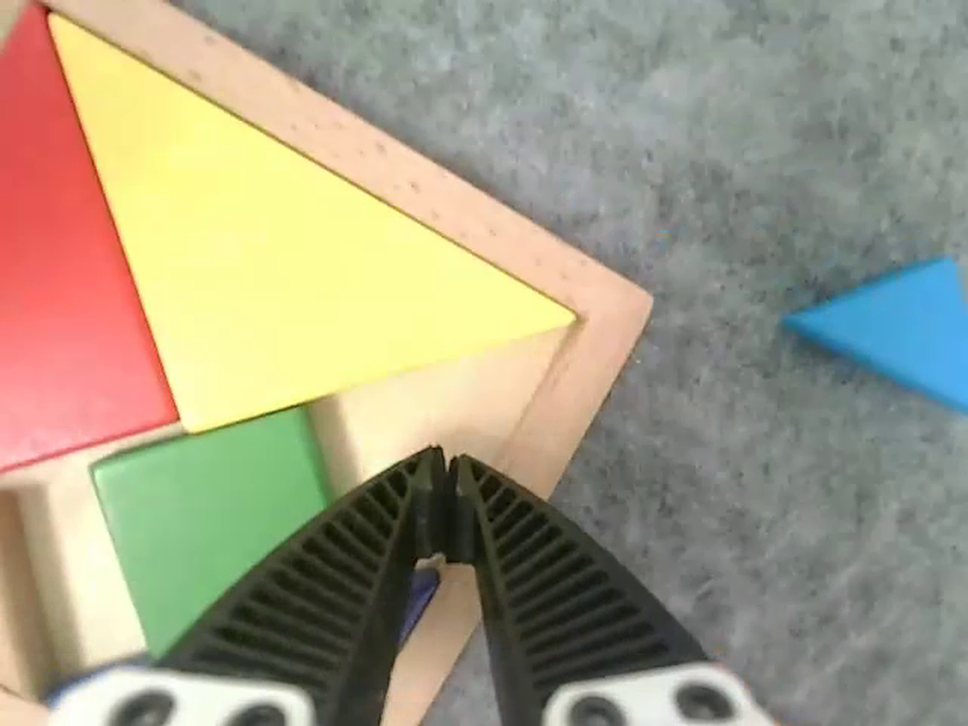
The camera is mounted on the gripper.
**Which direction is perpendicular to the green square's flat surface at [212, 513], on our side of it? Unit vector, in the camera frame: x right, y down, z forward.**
[0.14, 0.06, -0.99]

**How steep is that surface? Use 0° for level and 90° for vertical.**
1 deg.

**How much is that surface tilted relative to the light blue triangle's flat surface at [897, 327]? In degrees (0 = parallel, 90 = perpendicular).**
2 deg.

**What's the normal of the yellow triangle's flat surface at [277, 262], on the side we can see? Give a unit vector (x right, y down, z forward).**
[0.11, 0.08, -0.99]

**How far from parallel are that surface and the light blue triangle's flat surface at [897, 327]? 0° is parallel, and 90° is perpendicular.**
3 deg.

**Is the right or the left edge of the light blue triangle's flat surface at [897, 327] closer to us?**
Left.

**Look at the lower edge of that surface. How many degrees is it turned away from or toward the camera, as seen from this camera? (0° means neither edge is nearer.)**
4 deg away.

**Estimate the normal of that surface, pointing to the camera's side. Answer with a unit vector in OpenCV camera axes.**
[0.15, 0.10, -0.98]

